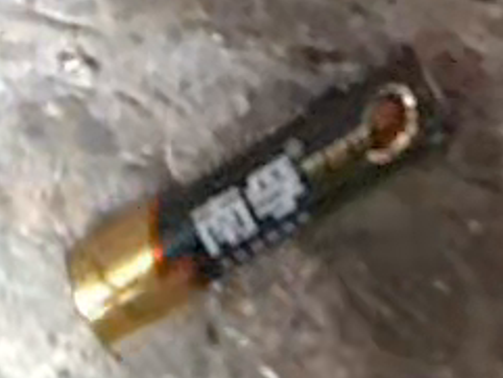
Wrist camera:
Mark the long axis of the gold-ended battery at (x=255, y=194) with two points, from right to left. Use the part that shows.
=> (x=432, y=84) and (x=75, y=307)
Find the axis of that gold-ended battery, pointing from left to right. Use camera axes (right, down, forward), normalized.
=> x=0.86, y=-0.49, z=-0.15
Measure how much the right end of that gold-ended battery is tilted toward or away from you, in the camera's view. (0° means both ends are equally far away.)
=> Toward by 9 degrees
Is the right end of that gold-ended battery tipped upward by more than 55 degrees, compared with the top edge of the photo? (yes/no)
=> No
